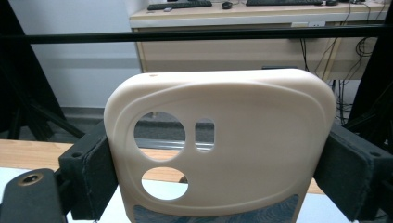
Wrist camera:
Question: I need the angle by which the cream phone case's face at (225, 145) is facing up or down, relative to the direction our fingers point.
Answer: Down by 4°

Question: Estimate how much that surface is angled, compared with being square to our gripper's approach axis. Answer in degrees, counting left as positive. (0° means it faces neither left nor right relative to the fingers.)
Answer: 0

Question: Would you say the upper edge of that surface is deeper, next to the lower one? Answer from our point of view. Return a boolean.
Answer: False

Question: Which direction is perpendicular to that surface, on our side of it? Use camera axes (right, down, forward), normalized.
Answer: (0.00, 0.37, -0.93)

